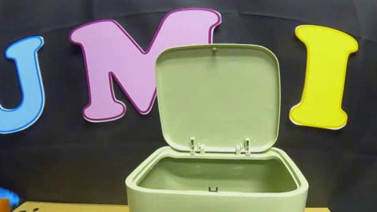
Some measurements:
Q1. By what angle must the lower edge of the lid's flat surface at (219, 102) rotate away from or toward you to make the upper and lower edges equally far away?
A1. turn it 5 deg toward me

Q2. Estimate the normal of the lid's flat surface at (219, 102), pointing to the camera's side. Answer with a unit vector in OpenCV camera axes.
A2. x=-0.16, y=0.10, z=-0.98

